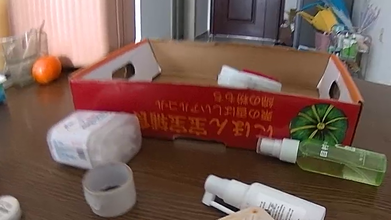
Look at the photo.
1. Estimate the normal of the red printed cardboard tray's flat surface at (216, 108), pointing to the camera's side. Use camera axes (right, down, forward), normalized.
[-0.27, 0.45, -0.85]
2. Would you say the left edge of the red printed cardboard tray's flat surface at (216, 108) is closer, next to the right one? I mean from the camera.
no
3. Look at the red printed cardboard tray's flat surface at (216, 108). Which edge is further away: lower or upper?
lower
